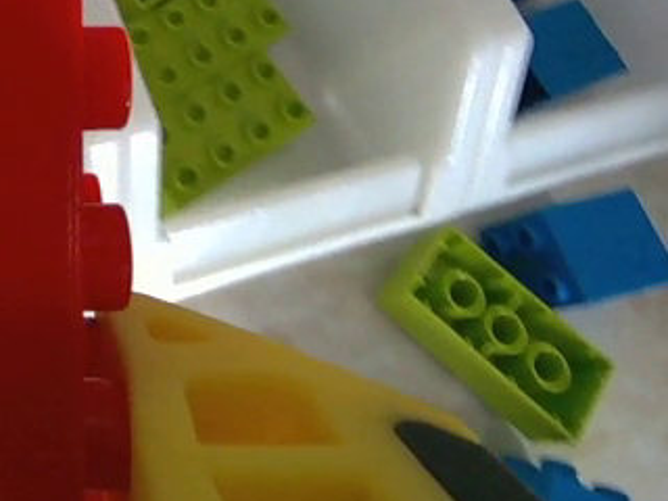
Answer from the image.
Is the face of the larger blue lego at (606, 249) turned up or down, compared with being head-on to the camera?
Up
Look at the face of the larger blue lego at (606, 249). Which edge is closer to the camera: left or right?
Left
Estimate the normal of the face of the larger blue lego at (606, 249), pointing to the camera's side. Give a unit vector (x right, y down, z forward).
x=0.47, y=-0.26, z=-0.85
